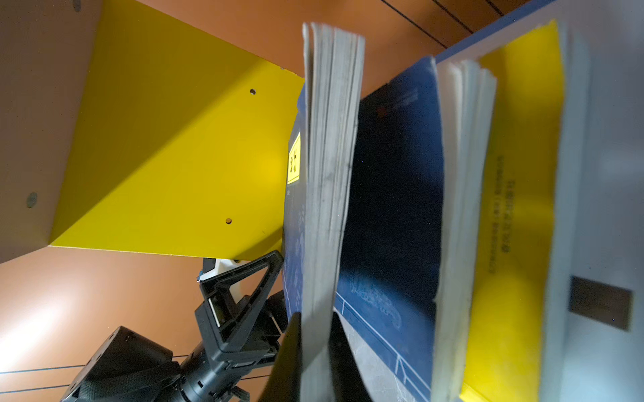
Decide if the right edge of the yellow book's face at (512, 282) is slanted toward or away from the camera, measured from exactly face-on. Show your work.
Normal (right, down, forward): (-0.88, -0.09, -0.47)
Result: Toward the camera.
